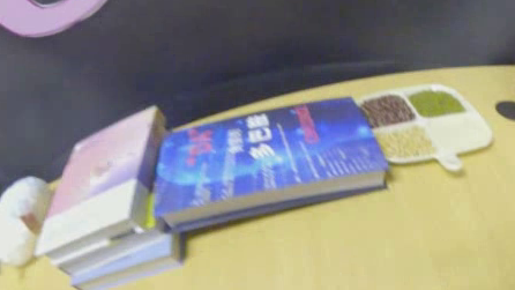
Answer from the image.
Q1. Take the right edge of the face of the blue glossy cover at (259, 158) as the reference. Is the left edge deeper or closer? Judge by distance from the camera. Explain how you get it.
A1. Normal (right, down, forward): (-0.24, -0.76, -0.61)
Result: deeper

